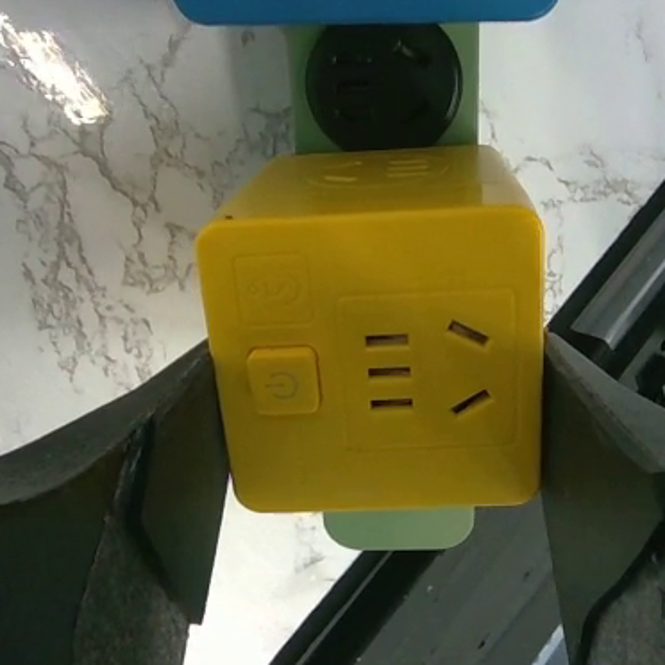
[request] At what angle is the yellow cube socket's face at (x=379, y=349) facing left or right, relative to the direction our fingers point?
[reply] Right by 1 deg
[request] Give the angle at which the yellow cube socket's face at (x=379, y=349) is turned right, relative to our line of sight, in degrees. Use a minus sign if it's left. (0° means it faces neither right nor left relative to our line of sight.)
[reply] 0
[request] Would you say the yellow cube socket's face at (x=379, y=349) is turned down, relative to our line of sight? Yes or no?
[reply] Yes
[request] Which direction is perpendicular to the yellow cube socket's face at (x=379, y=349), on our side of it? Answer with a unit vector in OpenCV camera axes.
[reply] x=-0.07, y=0.37, z=-0.93
